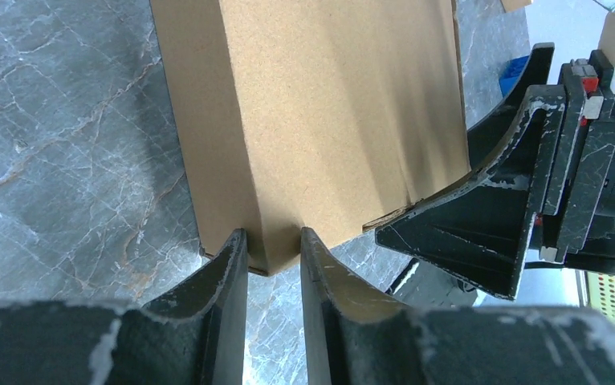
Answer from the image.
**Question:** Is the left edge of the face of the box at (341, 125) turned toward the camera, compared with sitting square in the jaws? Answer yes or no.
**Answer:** yes

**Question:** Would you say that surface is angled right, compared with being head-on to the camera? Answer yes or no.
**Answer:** yes

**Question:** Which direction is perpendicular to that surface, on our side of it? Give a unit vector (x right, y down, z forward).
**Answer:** x=0.68, y=0.01, z=-0.74

